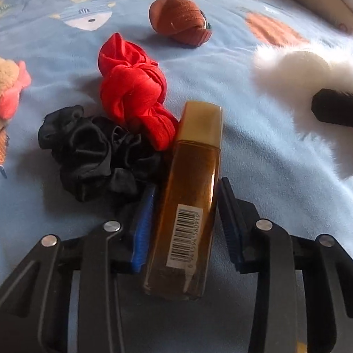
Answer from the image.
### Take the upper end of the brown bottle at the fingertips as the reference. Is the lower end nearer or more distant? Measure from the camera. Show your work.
Ends: lower (170, 299); upper (203, 101)
Axis, upper to lower (right, down, forward): x=-0.18, y=0.91, z=-0.38
Result: nearer

